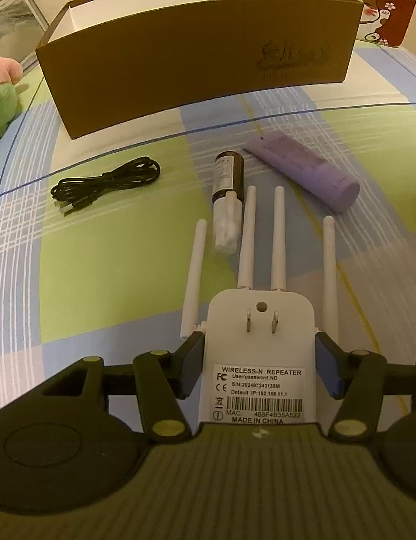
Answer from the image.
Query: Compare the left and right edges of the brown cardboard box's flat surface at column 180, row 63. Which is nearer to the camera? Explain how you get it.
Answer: Normal (right, down, forward): x=0.30, y=0.86, z=-0.42
Result: Left
